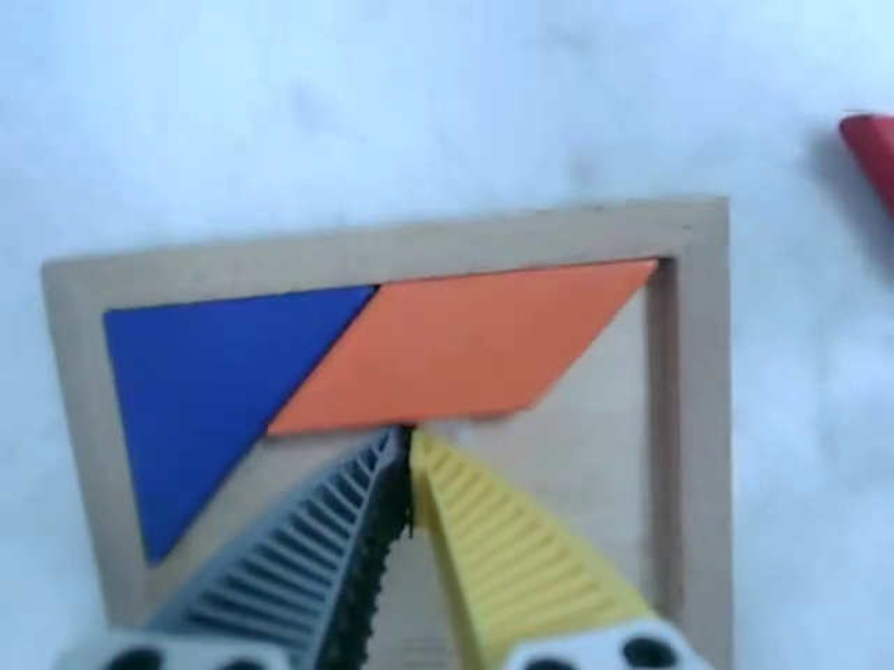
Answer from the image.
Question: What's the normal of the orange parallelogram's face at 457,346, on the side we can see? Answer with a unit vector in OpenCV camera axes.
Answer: [0.01, 0.14, -0.99]

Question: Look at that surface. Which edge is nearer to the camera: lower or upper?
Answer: Upper

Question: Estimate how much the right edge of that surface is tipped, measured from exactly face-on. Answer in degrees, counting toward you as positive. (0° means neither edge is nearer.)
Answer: -1

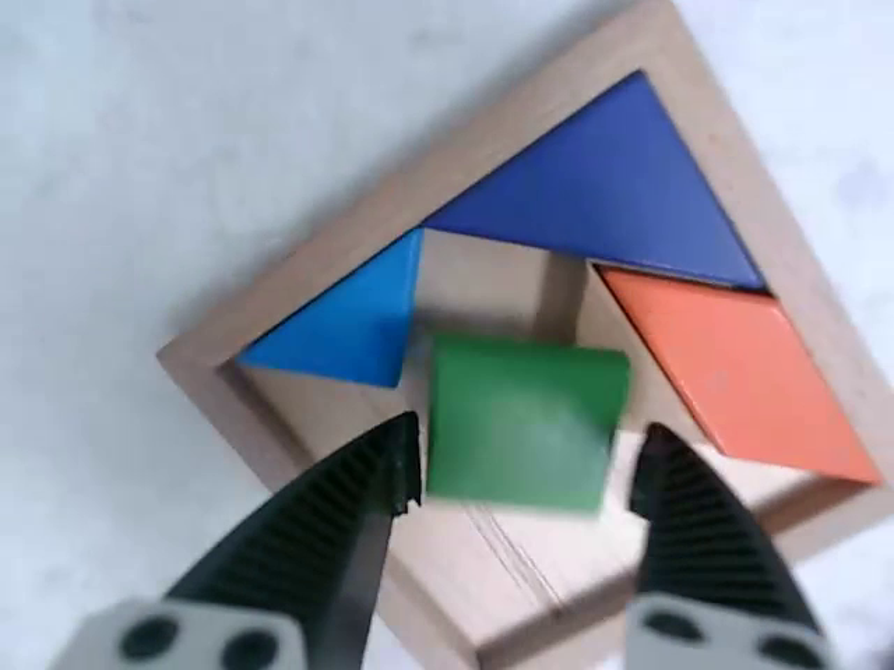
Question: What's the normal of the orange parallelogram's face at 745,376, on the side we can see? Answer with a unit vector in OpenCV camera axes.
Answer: [-0.01, 0.33, -0.94]

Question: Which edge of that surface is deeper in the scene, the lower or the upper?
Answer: Lower

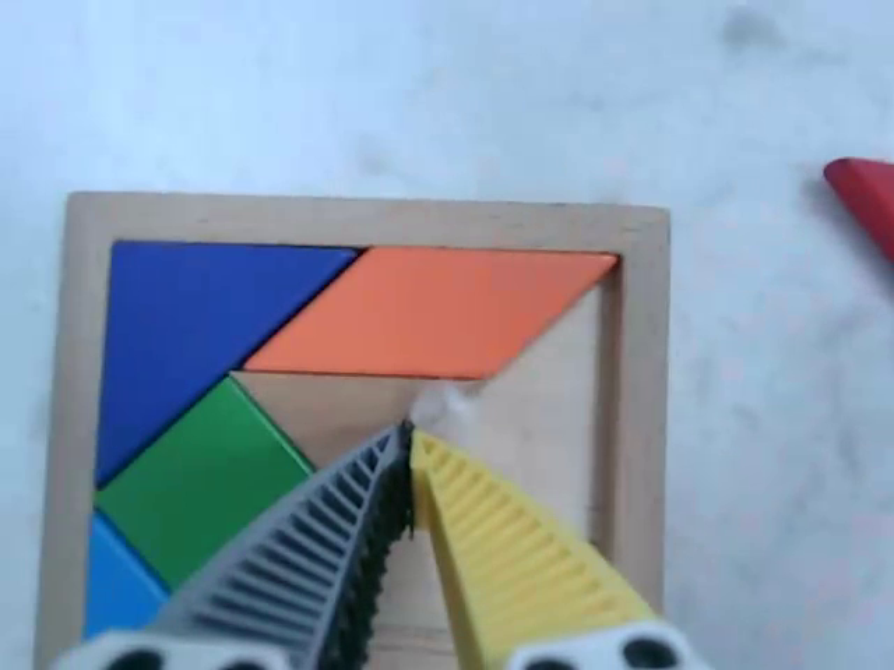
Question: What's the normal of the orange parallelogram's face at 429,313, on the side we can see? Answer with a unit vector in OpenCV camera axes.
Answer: [0.00, -0.10, -0.99]

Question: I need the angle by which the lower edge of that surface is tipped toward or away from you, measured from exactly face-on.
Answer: Toward by 8°

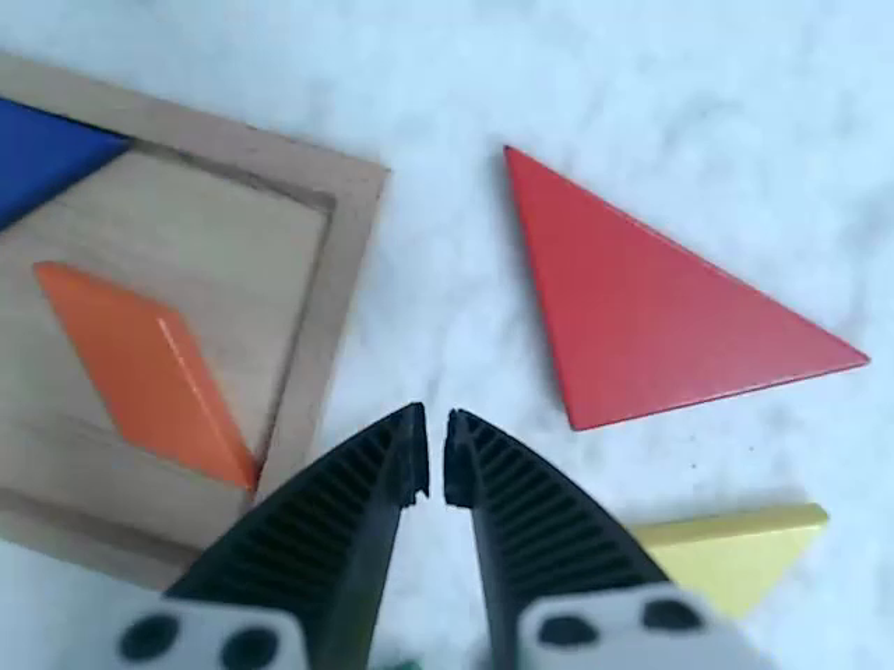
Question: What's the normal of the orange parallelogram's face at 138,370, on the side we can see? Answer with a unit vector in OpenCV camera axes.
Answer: [-0.19, 0.23, -0.95]

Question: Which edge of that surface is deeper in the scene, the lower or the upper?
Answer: Lower

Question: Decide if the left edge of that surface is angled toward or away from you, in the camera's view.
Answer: Away

